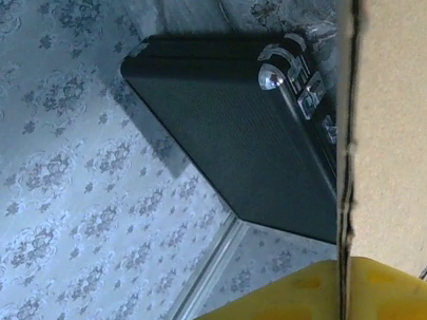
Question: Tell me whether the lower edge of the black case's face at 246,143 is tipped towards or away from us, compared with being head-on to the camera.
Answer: Away

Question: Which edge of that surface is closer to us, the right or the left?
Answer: Right

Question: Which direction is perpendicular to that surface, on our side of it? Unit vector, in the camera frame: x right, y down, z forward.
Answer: (-0.51, 0.77, -0.38)

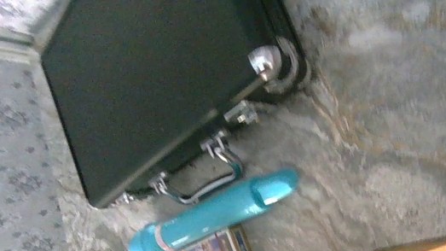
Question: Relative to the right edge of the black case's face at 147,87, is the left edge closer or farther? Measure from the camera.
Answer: Farther

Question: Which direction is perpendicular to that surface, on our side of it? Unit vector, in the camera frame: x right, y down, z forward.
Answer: (-0.69, 0.00, -0.72)

